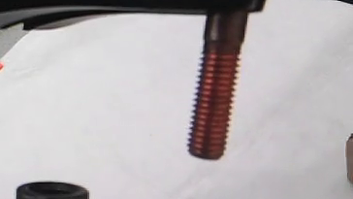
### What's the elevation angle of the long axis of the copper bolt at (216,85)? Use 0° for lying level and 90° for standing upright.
50 deg

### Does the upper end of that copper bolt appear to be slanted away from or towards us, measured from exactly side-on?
towards us

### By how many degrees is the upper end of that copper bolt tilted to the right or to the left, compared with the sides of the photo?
9 deg to the right

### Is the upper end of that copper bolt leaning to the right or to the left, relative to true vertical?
to the right

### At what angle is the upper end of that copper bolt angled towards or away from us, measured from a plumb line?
33 deg away from us

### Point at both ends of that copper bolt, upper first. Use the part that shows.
(228,10) and (206,158)

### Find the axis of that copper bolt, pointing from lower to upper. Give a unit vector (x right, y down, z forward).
[0.12, -0.97, -0.20]

